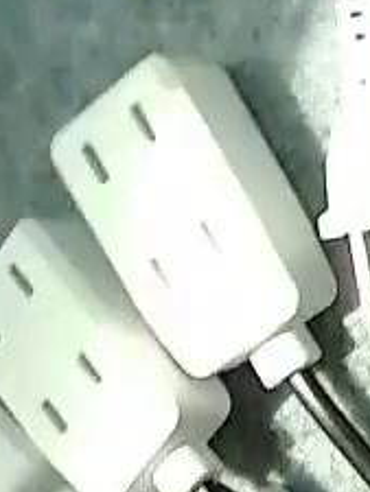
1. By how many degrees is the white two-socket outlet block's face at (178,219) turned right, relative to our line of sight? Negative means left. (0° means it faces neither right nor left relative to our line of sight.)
-30
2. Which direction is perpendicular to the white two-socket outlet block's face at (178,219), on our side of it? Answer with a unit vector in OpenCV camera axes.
(-0.50, 0.08, -0.86)
